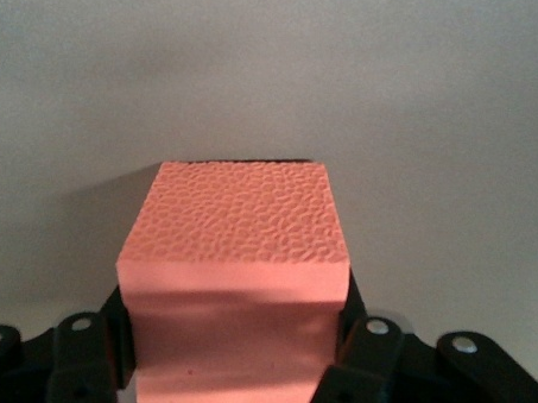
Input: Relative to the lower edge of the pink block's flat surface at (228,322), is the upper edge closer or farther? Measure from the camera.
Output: closer
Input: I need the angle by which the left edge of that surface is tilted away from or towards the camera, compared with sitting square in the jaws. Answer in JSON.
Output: {"direction": "towards", "degrees": 1}
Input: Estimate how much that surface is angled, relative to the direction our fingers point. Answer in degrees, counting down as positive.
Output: 13
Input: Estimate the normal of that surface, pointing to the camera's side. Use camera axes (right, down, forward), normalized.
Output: (0.02, 0.47, -0.88)
